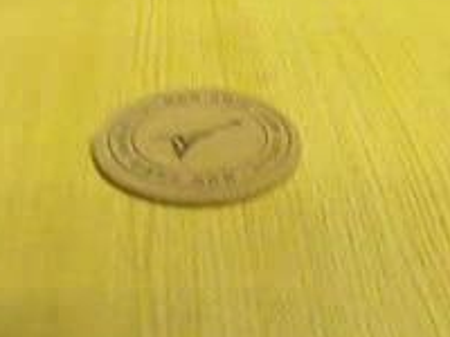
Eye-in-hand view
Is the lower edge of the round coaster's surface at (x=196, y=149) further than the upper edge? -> No
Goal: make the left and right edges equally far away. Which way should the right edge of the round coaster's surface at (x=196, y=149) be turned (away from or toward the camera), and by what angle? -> Turn it 2° toward the camera
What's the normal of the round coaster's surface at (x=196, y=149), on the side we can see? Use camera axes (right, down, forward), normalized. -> x=0.04, y=-0.80, z=-0.60
